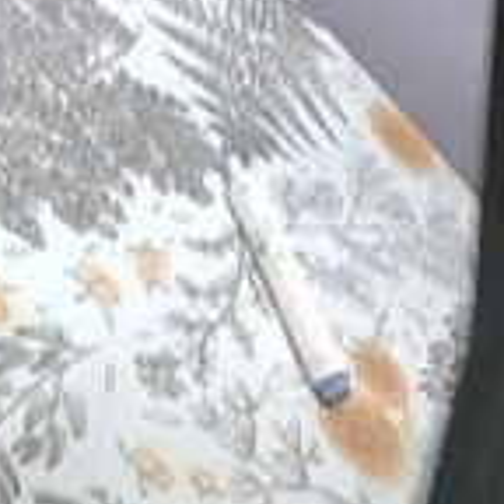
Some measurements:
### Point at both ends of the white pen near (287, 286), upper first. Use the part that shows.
(231, 163) and (341, 402)

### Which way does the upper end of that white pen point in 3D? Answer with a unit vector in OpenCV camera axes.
[-0.32, -0.74, 0.59]

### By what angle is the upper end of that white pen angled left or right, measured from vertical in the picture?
Left by 25 deg

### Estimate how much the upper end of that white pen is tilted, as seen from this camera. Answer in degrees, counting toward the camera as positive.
-35

